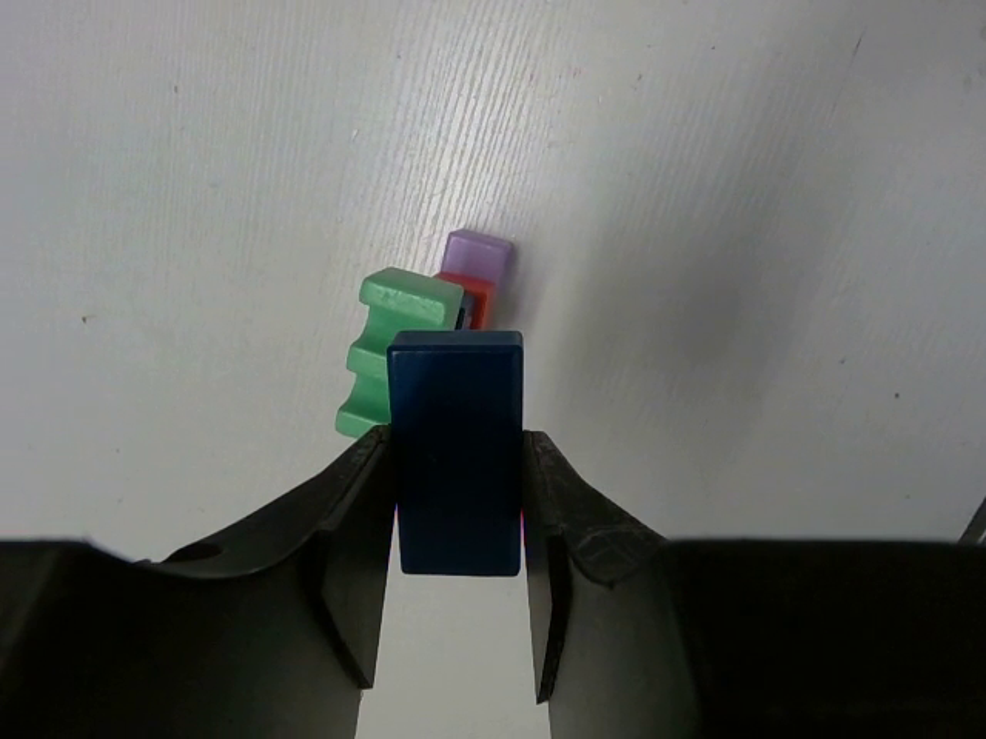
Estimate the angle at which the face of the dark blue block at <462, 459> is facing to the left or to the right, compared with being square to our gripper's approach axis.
2 degrees to the left.
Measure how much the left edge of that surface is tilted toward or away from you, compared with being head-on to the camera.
4 degrees away from me.
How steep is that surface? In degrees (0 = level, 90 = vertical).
7 degrees.
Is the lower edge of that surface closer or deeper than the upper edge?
Deeper.
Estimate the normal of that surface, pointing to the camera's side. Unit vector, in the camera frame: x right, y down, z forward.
x=-0.02, y=0.34, z=-0.94
